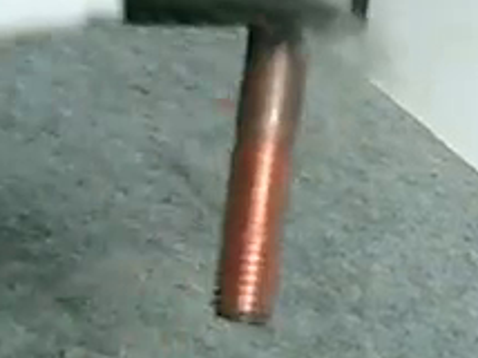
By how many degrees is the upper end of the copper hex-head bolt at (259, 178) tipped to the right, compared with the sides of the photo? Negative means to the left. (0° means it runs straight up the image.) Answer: 8
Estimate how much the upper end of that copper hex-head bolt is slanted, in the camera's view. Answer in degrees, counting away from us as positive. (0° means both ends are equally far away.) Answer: 13
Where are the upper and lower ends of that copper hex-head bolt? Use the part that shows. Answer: (279, 27) and (240, 320)
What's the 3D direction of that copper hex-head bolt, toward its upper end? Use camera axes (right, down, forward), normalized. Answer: (0.15, -0.96, 0.22)
